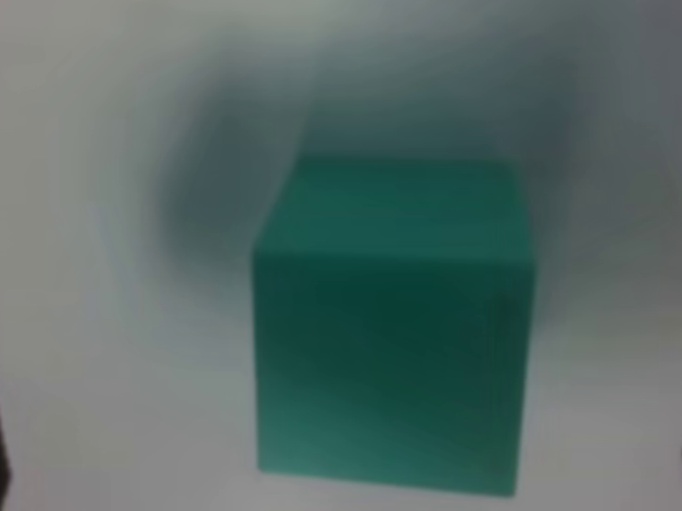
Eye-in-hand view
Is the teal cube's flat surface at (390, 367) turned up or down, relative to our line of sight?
Down.

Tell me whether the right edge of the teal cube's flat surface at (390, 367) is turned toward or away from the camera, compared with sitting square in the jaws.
Toward.

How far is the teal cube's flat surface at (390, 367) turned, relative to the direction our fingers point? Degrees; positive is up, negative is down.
6

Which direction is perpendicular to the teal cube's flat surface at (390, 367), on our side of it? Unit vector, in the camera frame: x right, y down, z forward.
[-0.08, 0.36, -0.93]

